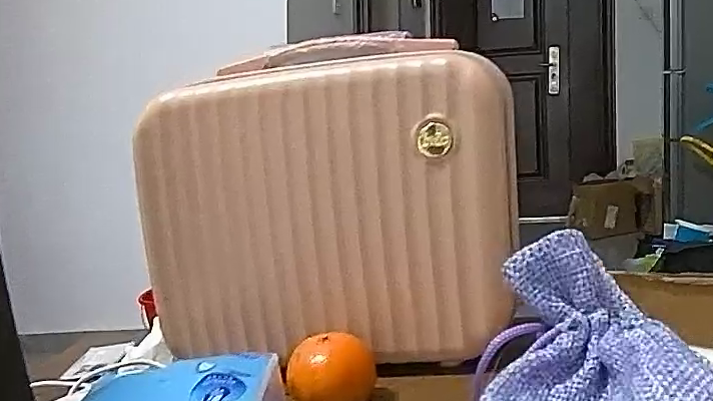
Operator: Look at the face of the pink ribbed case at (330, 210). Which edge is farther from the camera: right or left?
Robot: left
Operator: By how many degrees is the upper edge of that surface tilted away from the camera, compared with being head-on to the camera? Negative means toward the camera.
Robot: -10
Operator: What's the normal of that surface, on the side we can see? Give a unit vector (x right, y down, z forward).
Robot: x=-0.27, y=0.16, z=-0.95
